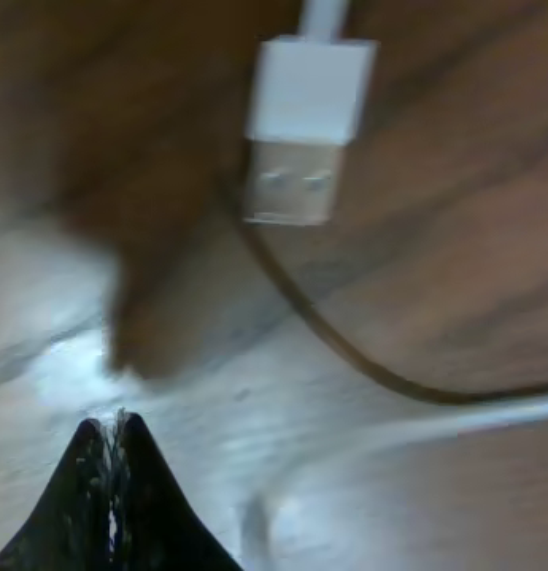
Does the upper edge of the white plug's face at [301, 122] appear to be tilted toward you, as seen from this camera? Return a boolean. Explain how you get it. Normal (right, down, forward): [0.07, 0.49, -0.87]
Result: true
